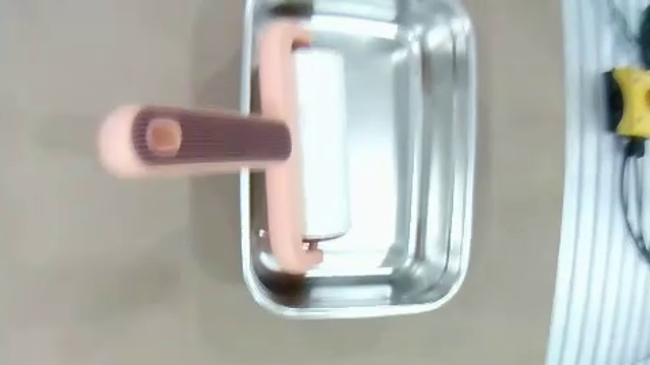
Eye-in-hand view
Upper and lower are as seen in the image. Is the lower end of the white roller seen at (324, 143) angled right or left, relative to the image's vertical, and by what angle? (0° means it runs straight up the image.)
2 degrees right.

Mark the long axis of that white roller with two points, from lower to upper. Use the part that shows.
(327, 239) and (320, 47)

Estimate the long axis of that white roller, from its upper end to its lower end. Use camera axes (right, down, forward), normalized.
(0.04, 1.00, 0.00)

